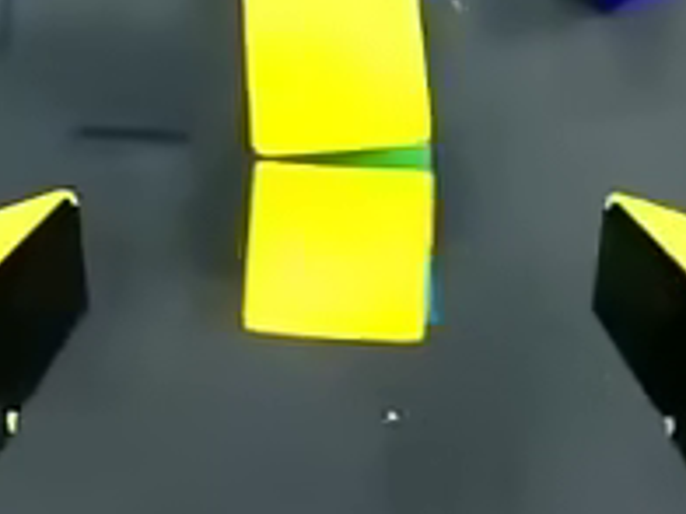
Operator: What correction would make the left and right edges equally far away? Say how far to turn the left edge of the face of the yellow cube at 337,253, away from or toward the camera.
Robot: 0 degrees
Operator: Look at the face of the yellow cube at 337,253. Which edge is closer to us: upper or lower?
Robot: the upper edge
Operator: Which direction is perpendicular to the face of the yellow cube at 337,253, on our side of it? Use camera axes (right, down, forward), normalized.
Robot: [0.00, 0.15, -0.99]
